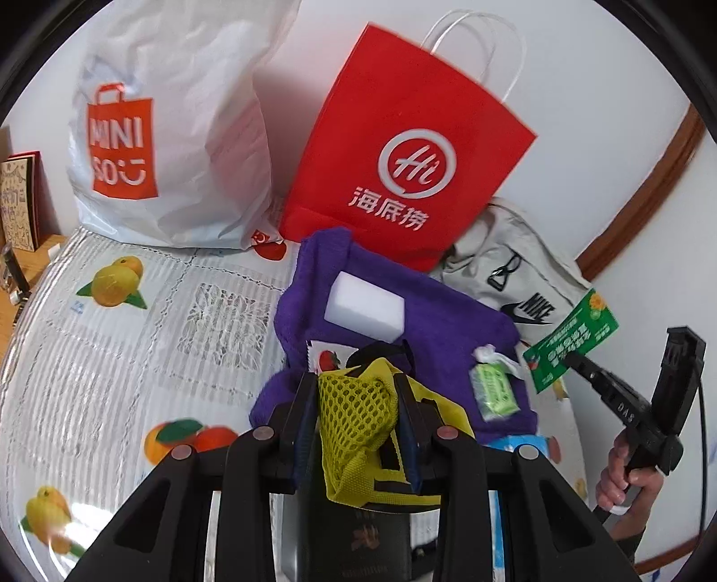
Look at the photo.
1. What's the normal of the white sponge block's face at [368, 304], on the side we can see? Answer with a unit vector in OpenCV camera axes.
(0.43, -0.54, -0.73)
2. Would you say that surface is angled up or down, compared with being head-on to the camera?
up
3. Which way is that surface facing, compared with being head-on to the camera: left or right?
right
